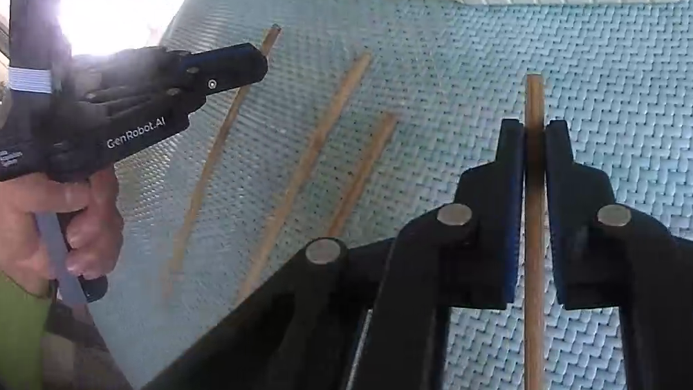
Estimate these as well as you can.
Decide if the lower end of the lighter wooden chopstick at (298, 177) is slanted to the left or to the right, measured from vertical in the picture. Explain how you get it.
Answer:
Ends: lower (241, 305); upper (367, 51)
Result: left
